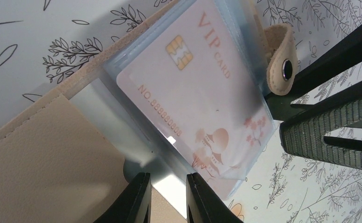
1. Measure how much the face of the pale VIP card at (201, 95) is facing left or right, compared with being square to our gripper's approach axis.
35 deg right.
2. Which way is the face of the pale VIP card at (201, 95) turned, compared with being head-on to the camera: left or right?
Right.
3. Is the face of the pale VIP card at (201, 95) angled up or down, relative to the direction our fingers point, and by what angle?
15 deg up.
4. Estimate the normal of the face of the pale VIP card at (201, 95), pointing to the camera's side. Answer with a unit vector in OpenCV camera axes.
(0.60, 0.14, -0.79)
